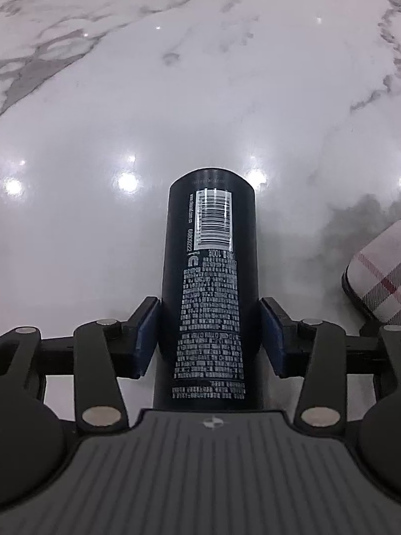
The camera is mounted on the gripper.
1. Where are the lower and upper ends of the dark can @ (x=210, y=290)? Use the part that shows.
(x=208, y=410) and (x=212, y=168)
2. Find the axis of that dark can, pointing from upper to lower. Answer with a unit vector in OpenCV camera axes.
[-0.03, 0.88, -0.46]
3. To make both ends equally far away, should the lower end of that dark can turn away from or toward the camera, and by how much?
Turn it 27° away from the camera.
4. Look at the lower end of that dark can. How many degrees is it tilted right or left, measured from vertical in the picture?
1° left.
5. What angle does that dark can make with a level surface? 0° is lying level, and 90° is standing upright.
1°.
